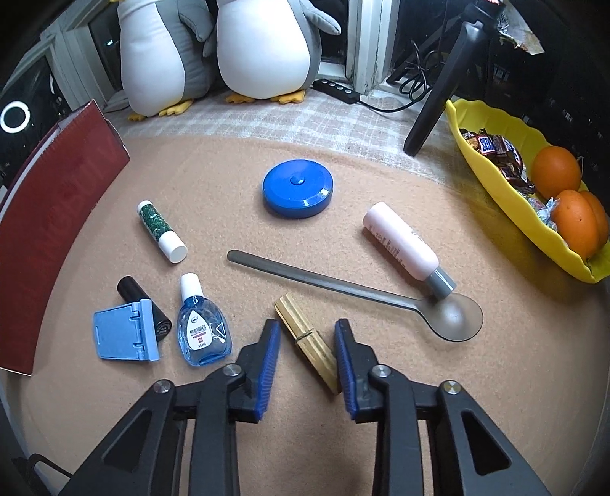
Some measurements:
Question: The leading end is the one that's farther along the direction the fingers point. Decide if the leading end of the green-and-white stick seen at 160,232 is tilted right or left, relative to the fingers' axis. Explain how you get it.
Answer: Ends: upper 140,202; lower 182,260
Axis, lower to upper (right, down, forward): x=-0.74, y=-0.60, z=0.30
Fingers: x=0.00, y=-0.18, z=0.98
Result: Left

